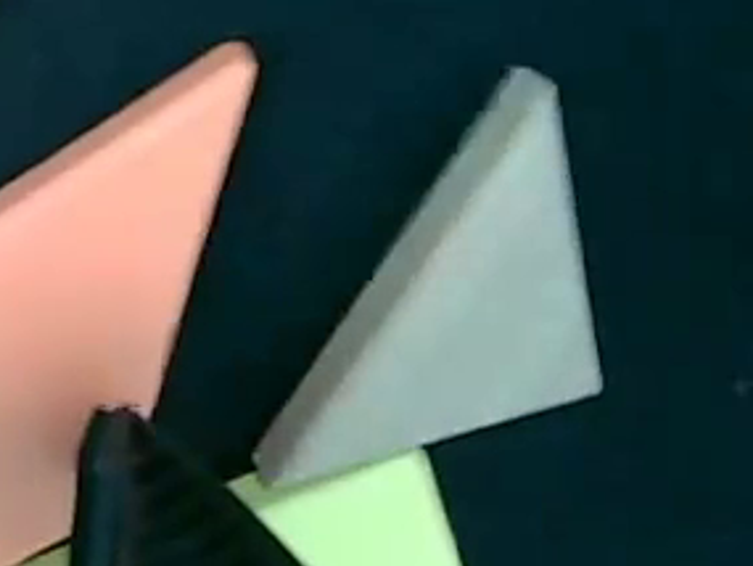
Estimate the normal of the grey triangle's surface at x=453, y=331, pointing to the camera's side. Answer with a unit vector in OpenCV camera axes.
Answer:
[0.37, 0.43, -0.82]
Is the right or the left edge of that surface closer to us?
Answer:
left
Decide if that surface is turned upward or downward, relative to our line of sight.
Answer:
down
